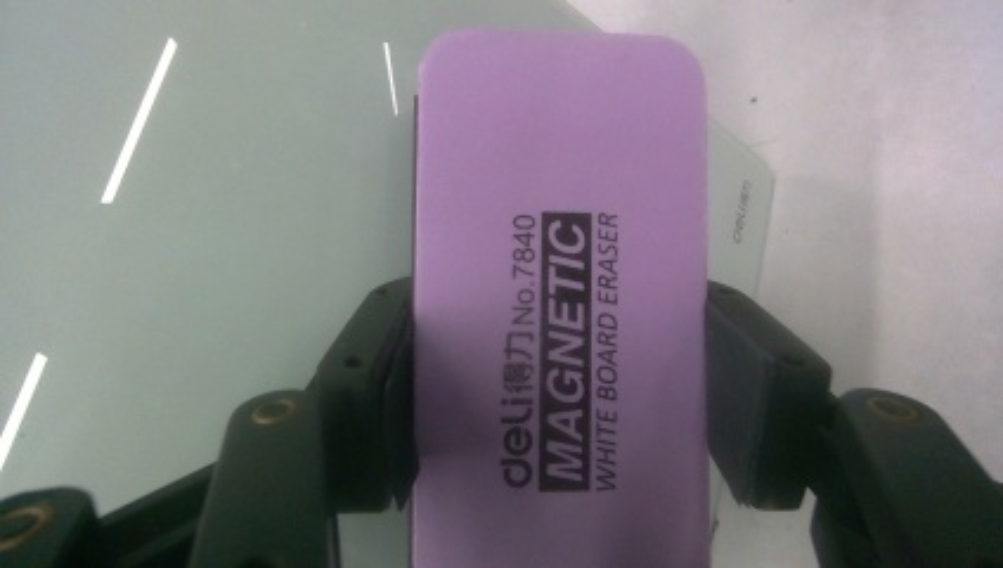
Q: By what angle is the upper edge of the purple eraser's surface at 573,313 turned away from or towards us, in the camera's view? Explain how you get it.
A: Normal (right, down, forward): (0.04, -0.10, -0.99)
Result: away by 2°
